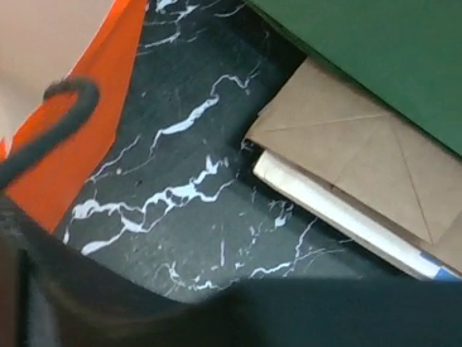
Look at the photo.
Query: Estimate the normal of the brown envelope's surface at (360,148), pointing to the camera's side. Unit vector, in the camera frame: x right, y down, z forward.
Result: (0.13, -0.24, -0.96)
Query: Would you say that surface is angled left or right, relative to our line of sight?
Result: right
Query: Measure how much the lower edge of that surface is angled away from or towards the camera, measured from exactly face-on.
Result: 17° towards
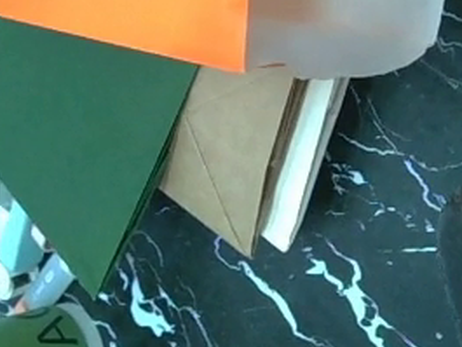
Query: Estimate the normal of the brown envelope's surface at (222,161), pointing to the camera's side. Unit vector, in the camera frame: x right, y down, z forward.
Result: (-0.67, 0.34, -0.66)
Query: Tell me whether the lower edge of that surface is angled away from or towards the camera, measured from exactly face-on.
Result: away
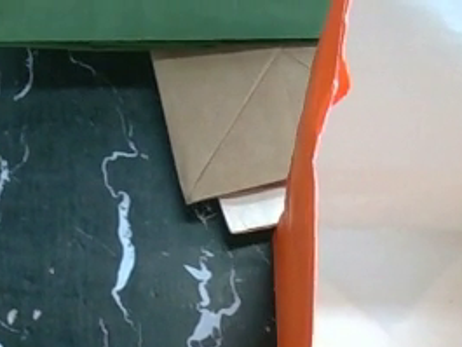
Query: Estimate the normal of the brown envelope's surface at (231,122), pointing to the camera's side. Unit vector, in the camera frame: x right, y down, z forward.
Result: (-0.17, -0.22, -0.96)
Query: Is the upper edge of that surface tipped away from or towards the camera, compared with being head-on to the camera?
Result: away
